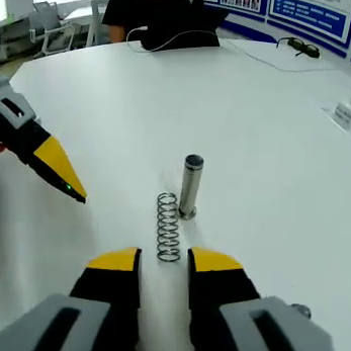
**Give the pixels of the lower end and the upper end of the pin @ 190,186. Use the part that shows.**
184,219 and 195,154

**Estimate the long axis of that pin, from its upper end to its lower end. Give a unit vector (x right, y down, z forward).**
[-0.05, 0.66, 0.75]

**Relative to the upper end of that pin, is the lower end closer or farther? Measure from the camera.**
Farther.

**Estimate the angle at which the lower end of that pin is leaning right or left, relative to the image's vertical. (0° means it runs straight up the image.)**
Left by 10°.

